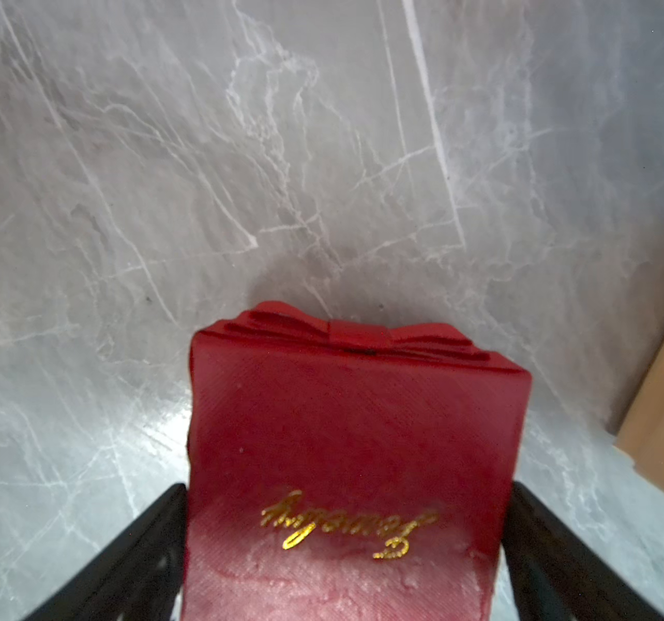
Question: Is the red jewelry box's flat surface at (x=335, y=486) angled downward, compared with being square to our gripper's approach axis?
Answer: Nope

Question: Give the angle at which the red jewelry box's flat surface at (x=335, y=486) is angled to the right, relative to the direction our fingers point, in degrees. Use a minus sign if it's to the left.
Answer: 1

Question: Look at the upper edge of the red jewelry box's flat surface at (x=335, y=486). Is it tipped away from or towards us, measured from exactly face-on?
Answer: Towards

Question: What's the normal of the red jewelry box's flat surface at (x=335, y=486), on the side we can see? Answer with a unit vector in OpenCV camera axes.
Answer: [-0.02, 0.13, -0.99]

